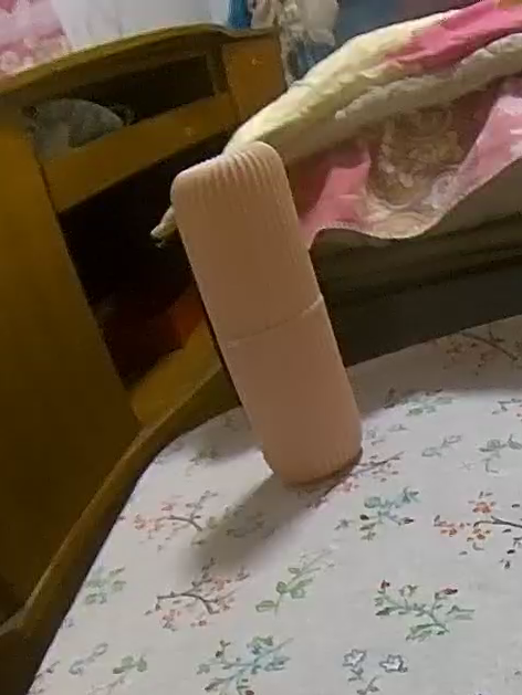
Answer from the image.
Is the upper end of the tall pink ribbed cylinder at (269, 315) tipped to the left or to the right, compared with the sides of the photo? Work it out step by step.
Ends: upper (218, 156); lower (328, 475)
Result: to the left
